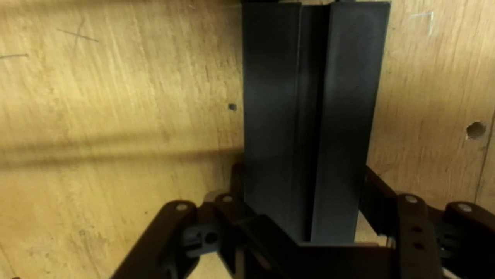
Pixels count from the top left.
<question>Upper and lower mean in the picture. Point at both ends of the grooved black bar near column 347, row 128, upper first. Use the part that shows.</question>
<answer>column 365, row 1 and column 330, row 246</answer>
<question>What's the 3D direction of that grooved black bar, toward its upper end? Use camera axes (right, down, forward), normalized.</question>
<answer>[0.01, -0.93, -0.36]</answer>
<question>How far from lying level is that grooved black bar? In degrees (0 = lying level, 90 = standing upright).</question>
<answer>0°.</answer>
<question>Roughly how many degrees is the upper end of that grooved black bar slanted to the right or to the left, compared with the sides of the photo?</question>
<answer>Right by 8°.</answer>
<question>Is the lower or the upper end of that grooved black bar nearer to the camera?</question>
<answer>Upper.</answer>
